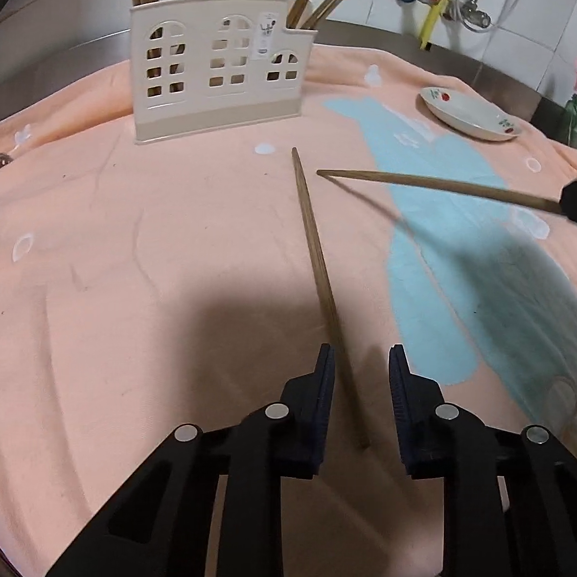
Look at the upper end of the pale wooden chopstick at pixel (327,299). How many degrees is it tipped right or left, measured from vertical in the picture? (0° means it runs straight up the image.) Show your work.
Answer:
Ends: upper (294,147); lower (366,448)
Result: left by 14°
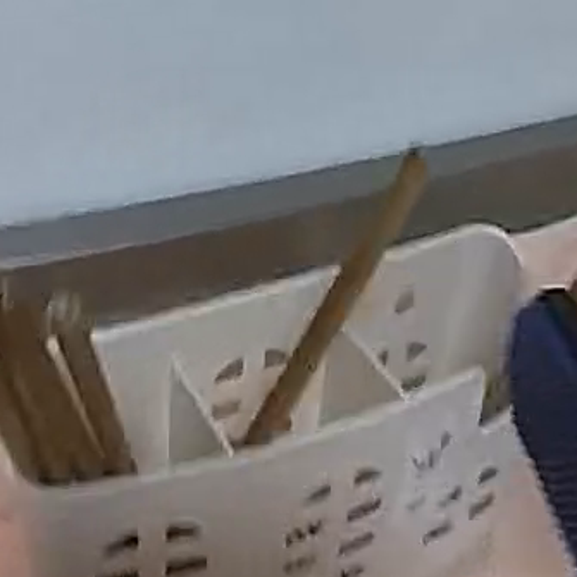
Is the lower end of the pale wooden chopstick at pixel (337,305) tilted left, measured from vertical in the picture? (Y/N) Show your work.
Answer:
Ends: lower (247,454); upper (424,154)
Result: Y
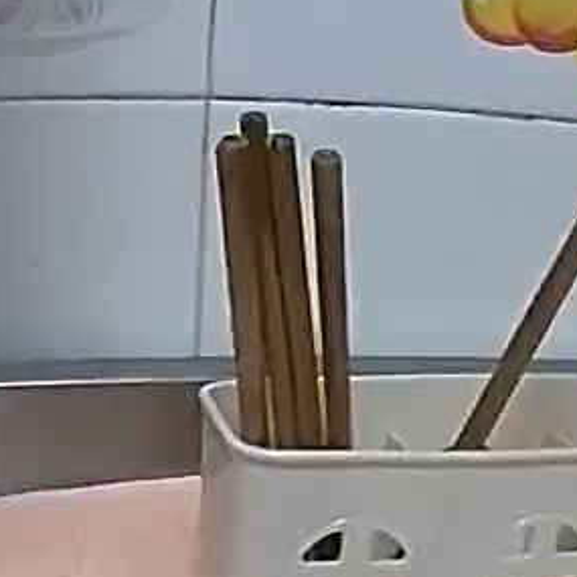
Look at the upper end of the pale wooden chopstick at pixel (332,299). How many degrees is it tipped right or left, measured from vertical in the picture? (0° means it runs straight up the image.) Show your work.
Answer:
Ends: upper (325,148); lower (339,450)
Result: left by 3°
